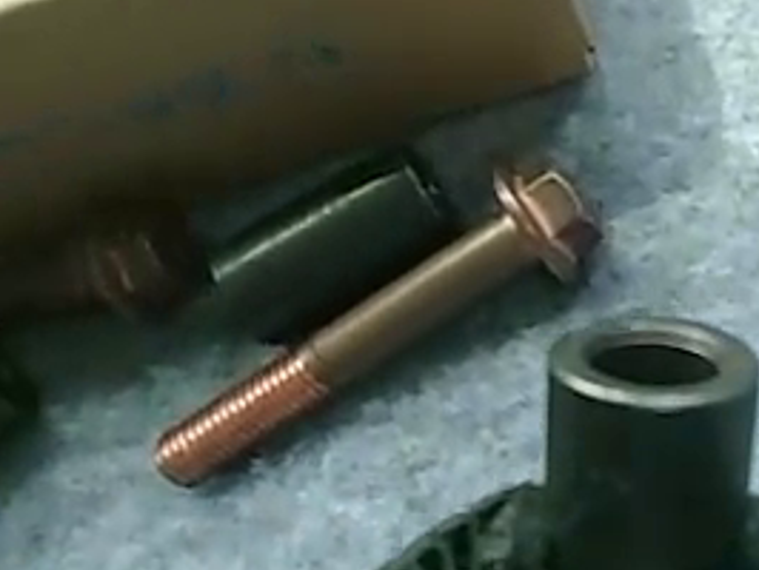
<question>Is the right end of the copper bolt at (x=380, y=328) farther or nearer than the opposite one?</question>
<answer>Nearer</answer>
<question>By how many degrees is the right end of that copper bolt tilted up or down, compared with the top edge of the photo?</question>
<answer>Up by 33 degrees</answer>
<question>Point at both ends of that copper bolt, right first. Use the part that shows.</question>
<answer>(x=582, y=197) and (x=159, y=470)</answer>
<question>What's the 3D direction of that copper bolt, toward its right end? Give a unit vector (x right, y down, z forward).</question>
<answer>x=0.80, y=-0.54, z=-0.26</answer>
